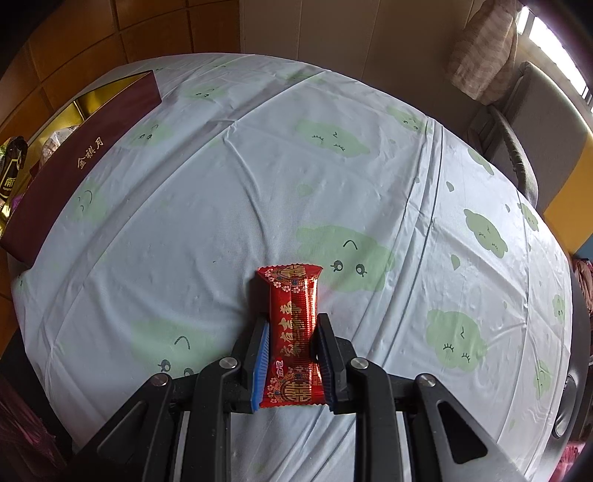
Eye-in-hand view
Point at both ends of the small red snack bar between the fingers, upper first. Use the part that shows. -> 292,263 and 291,409
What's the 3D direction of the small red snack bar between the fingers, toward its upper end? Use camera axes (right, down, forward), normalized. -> x=0.00, y=-0.92, z=0.39
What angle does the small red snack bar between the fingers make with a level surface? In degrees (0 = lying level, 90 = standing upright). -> 5 deg
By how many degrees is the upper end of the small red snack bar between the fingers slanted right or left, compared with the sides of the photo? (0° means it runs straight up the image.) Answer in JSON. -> {"direction": "none", "degrees": 0}
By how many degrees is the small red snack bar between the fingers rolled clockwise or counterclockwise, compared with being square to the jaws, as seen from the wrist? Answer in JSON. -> {"direction": "none", "degrees": 0}
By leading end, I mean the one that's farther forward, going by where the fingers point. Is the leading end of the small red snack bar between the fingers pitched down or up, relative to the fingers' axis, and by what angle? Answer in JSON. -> {"direction": "up", "degrees": 57}
